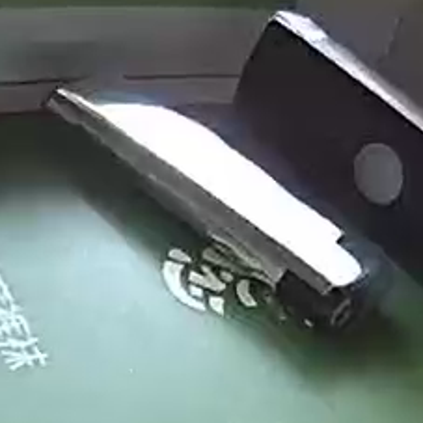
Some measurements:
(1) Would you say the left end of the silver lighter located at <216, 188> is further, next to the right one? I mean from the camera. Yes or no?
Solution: yes
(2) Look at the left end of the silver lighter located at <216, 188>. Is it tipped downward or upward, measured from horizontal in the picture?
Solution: upward
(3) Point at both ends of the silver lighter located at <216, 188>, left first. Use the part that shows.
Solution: <64, 74> and <363, 309>
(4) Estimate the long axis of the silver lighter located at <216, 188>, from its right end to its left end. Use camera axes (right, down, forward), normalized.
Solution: (-0.69, -0.56, 0.46)
